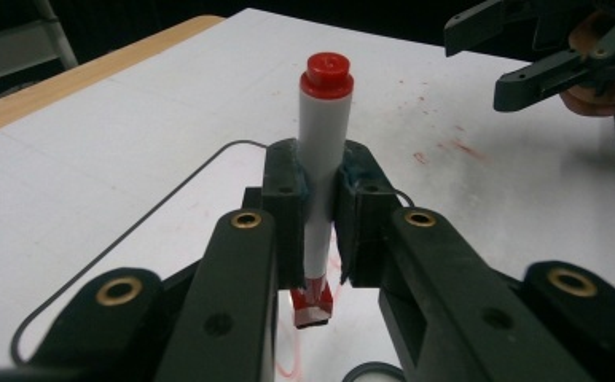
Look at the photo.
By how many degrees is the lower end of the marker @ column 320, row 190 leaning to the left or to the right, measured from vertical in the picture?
left by 2 degrees

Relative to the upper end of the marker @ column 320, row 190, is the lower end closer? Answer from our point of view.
no

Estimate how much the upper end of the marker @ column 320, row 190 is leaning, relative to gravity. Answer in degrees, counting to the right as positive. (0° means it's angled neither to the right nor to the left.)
-2

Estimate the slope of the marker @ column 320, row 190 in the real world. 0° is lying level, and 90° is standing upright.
87 degrees

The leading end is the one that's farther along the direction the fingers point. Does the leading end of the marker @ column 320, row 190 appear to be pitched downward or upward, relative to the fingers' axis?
down

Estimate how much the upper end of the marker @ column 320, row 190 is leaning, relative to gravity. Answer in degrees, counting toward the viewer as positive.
-3

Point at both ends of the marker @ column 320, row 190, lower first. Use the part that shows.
column 314, row 328 and column 325, row 52

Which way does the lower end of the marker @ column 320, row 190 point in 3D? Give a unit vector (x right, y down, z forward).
x=0.00, y=0.76, z=0.65

